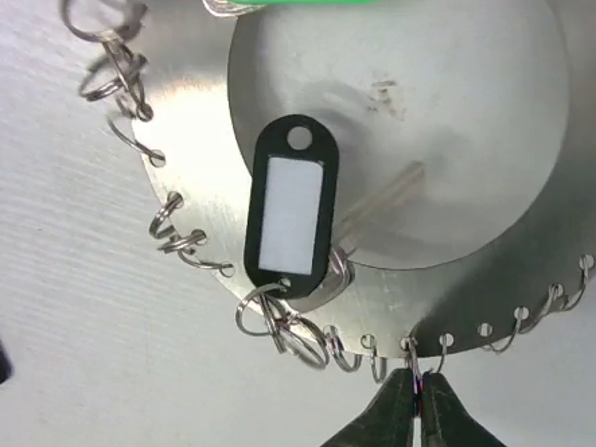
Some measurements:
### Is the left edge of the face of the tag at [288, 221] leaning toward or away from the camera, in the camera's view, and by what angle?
12 degrees away from the camera

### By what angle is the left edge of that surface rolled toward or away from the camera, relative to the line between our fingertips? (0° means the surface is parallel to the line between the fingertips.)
2 degrees toward the camera

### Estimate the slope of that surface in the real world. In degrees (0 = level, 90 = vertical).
18 degrees

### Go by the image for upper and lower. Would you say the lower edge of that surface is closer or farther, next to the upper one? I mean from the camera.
farther

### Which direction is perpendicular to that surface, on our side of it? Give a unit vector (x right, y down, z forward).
x=-0.18, y=0.15, z=-0.97

